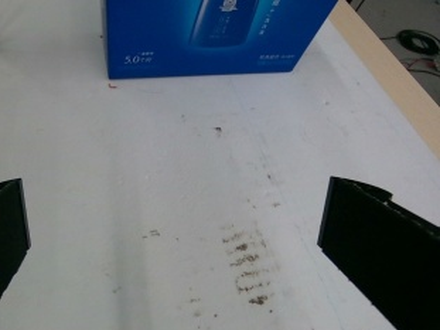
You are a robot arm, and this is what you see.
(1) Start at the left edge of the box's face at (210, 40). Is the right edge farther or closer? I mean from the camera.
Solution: farther
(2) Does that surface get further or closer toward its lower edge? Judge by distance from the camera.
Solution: further
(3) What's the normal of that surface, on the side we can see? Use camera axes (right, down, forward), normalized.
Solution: x=0.26, y=0.85, z=-0.46
